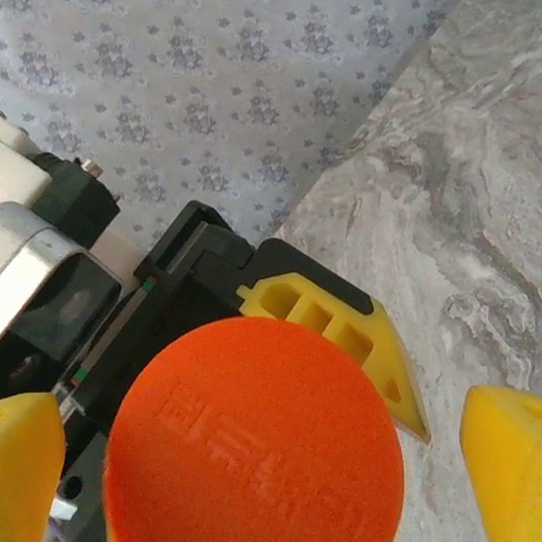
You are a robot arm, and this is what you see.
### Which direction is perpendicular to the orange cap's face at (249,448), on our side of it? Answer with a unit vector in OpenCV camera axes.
(-0.01, -0.38, -0.93)

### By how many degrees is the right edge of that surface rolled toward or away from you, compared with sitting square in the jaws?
Toward by 1 deg

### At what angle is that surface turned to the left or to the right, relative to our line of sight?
Left by 2 deg

